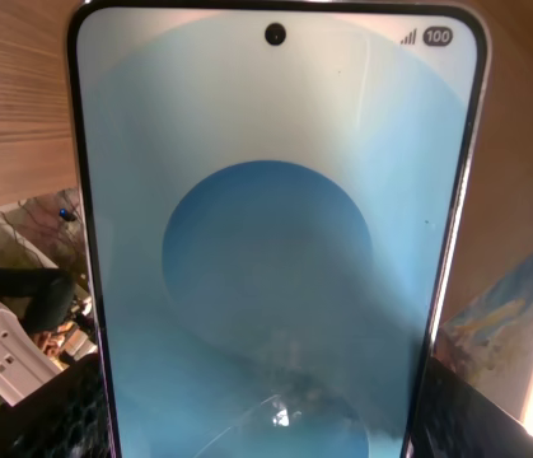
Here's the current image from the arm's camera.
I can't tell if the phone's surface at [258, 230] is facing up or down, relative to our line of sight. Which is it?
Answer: down
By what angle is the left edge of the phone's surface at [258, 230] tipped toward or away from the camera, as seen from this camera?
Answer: away by 2 deg
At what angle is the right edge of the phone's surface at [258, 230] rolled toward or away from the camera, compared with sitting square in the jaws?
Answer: toward by 2 deg
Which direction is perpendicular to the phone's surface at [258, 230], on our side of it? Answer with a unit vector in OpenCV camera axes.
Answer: (-0.02, 0.31, -0.95)
